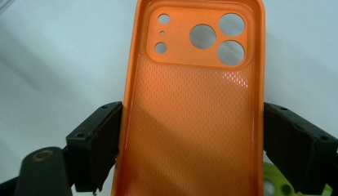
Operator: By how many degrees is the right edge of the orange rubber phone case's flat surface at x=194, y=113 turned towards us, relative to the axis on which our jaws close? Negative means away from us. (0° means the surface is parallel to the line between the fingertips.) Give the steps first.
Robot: Normal (right, down, forward): x=-0.04, y=-0.16, z=-0.99
Line between the fingertips: x=1.00, y=0.01, z=-0.02
Result: 2
